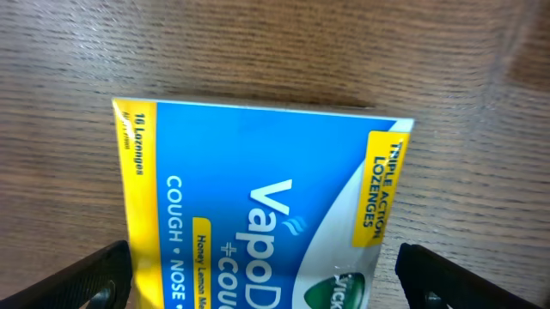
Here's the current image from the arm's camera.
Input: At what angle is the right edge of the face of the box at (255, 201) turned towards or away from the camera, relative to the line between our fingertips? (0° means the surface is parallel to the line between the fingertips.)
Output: towards by 1°
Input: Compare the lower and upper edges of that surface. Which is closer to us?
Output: upper
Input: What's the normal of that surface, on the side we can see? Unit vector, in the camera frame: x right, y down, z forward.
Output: x=-0.02, y=0.27, z=-0.96
